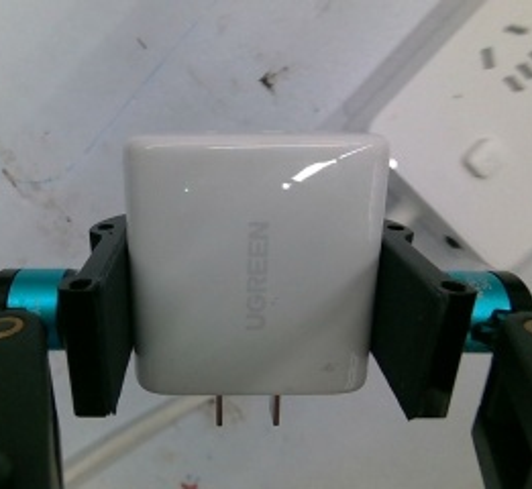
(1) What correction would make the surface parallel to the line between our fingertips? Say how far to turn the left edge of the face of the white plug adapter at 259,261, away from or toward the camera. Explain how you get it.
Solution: Normal (right, down, forward): (0.14, 0.28, -0.95)
Line between the fingertips: (0.99, 0.00, 0.13)
Result: 0°
